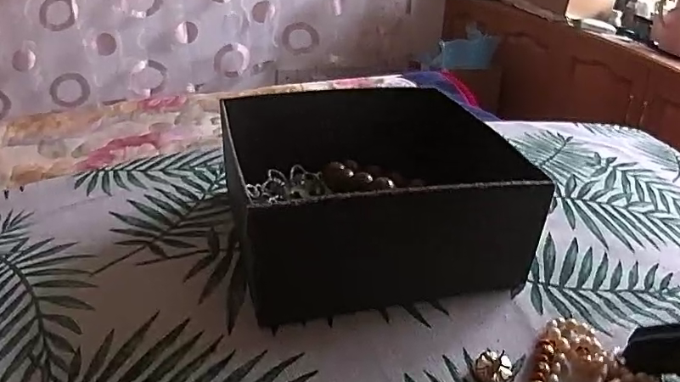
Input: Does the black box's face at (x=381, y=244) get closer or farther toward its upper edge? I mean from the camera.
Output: Closer
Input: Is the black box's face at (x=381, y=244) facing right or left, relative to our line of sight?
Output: Right
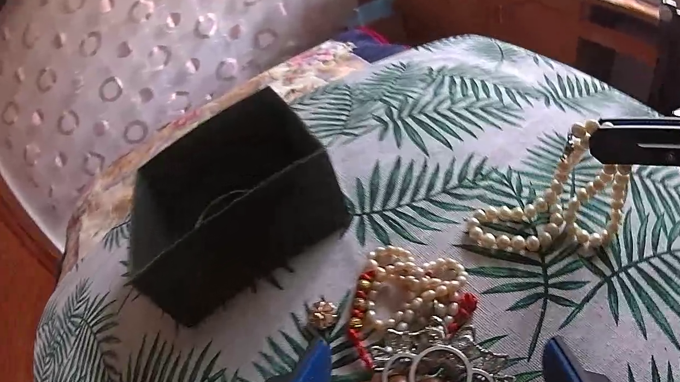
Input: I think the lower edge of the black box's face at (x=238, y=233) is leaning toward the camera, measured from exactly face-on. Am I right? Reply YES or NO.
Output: NO
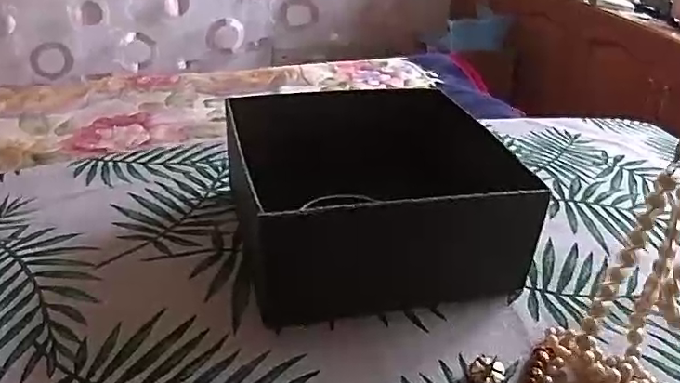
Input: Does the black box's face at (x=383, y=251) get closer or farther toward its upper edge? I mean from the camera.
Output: Closer
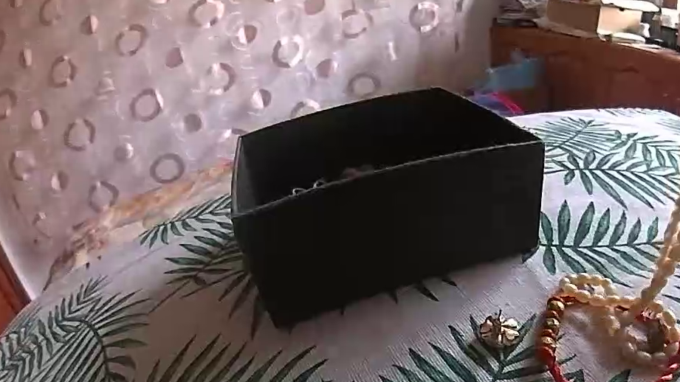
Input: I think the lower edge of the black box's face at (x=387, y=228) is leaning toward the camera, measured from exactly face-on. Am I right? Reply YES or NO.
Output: NO
